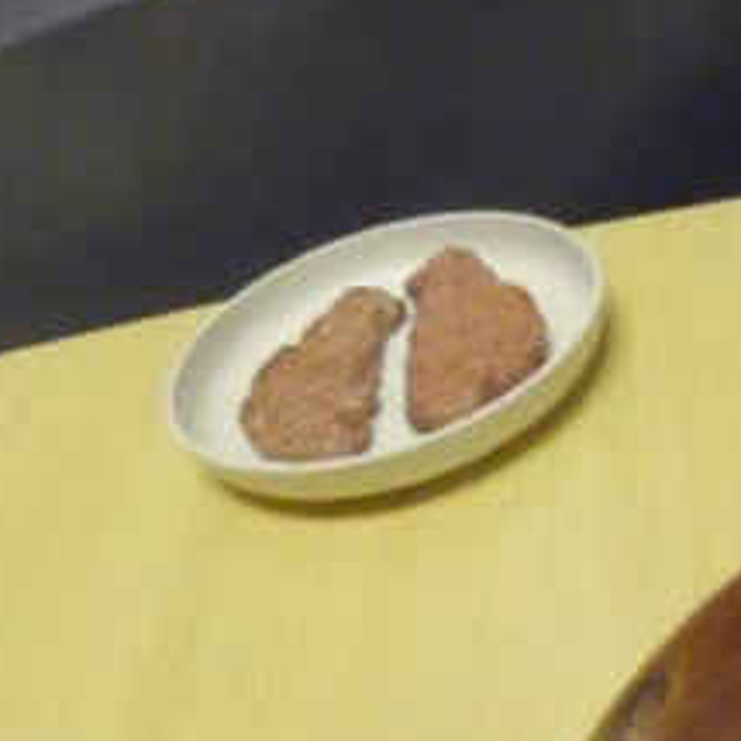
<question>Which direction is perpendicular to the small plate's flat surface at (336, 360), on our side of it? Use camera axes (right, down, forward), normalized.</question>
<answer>(-0.38, -0.76, -0.52)</answer>
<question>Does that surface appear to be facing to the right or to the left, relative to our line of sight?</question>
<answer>left</answer>
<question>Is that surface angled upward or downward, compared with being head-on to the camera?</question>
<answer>up</answer>
